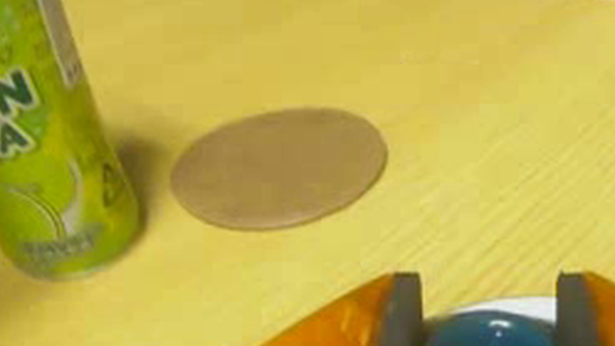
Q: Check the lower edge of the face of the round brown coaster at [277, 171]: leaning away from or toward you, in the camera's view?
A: Toward
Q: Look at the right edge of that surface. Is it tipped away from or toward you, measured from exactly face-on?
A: Toward
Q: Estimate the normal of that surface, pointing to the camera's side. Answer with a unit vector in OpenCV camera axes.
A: [-0.21, -0.77, -0.60]
